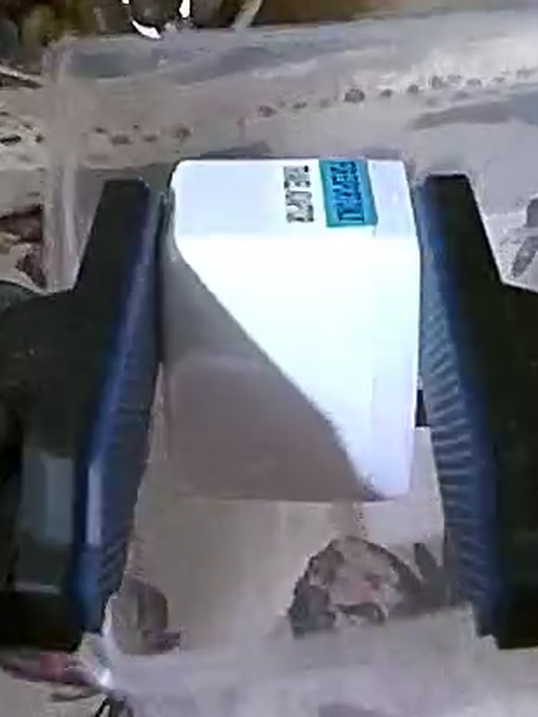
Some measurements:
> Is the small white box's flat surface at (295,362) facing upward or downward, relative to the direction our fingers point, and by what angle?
Down by 1°.
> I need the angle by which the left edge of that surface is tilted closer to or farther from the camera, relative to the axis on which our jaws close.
Closer by 1°.
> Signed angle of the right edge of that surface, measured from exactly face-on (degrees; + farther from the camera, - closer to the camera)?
2
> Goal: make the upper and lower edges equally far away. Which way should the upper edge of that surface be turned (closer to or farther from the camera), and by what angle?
Turn it farther from the camera by 39°.
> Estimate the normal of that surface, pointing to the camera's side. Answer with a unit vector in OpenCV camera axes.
[0.01, 0.63, -0.78]
